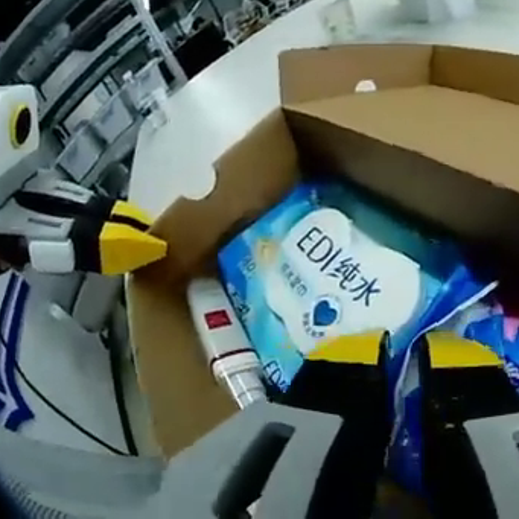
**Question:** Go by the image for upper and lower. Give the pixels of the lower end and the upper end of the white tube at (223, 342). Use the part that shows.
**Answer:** (255, 402) and (198, 278)

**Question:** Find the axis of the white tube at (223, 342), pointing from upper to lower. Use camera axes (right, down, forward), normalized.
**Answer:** [0.35, 0.53, -0.77]

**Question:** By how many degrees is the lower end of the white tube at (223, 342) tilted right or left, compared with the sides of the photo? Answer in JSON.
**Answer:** {"direction": "right", "degrees": 25}

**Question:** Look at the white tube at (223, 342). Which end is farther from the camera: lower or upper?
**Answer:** Upper

